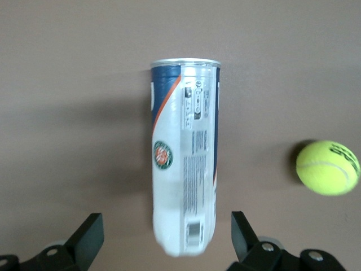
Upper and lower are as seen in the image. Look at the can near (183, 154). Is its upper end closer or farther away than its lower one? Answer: closer
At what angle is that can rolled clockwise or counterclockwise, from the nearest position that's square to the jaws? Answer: 0 degrees
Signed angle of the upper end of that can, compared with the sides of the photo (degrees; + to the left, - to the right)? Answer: 1
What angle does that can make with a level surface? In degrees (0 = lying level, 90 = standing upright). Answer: 1 degree
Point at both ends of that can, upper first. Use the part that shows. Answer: (182, 58) and (185, 256)
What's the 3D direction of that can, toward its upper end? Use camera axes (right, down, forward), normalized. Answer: [-0.01, -0.99, -0.16]
